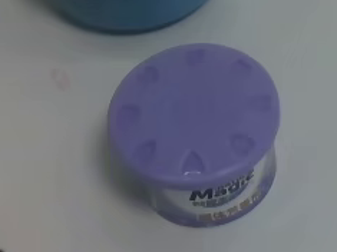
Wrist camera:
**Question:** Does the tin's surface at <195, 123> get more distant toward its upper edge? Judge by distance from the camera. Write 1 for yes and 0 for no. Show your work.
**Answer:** Normal (right, down, forward): x=-0.13, y=-0.53, z=-0.84
Result: 1

